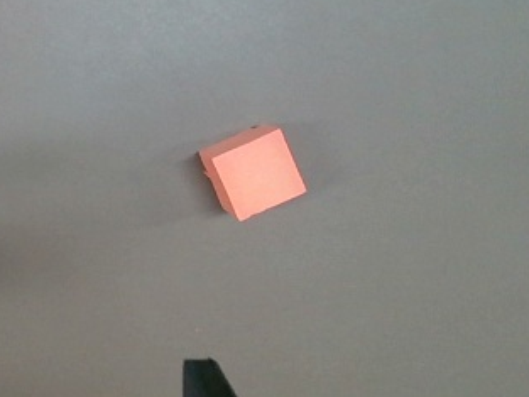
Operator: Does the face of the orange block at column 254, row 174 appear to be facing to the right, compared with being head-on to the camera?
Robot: Yes.
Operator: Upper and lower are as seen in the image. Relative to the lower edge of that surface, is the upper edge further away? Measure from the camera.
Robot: No.
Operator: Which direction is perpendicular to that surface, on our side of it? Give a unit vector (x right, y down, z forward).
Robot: (0.26, 0.19, -0.95)
